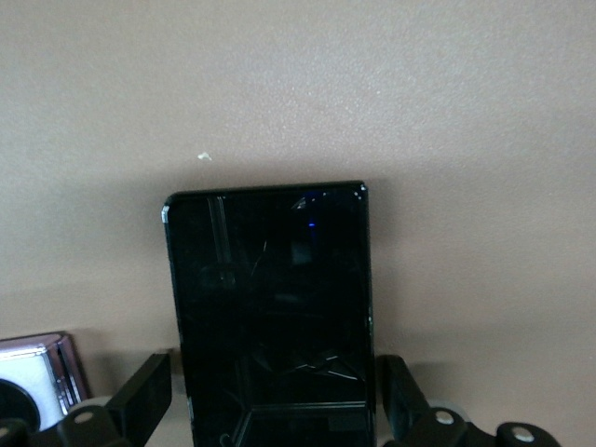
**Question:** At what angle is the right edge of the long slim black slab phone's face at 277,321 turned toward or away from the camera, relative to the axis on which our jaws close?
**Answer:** 2 deg toward

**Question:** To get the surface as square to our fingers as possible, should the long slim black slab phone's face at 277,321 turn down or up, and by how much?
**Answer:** Turn it 4 deg up

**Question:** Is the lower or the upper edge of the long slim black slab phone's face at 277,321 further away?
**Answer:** Lower

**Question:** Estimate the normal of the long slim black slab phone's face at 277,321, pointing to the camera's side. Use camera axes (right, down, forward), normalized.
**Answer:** x=-0.05, y=0.15, z=-0.99

